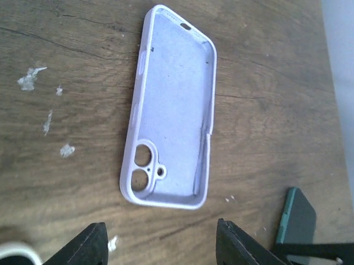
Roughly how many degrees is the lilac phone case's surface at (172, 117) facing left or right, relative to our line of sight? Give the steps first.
Normal (right, down, forward): x=0.64, y=-0.14, z=-0.75
Result: 40° right.
